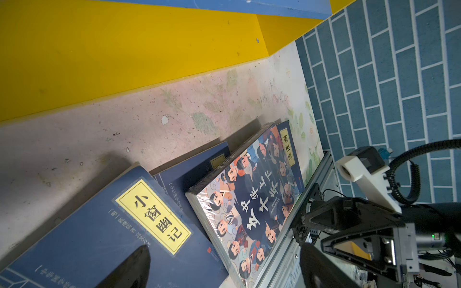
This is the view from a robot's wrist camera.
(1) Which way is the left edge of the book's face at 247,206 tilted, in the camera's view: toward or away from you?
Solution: Toward.
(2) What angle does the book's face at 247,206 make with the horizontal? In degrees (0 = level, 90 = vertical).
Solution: 2°.
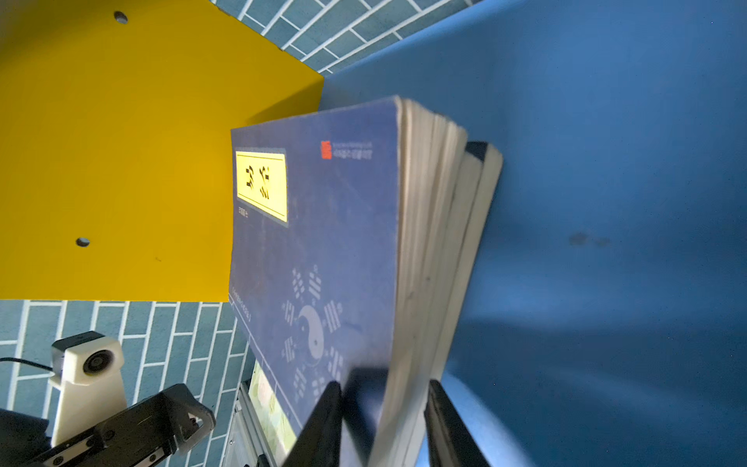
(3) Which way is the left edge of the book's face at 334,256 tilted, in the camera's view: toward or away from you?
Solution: Away.
